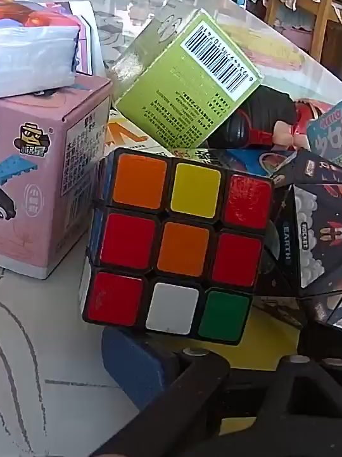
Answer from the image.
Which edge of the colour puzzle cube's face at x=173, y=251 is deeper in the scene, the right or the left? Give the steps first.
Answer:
Normal (right, down, forward): x=0.19, y=0.13, z=-0.97
Result: right
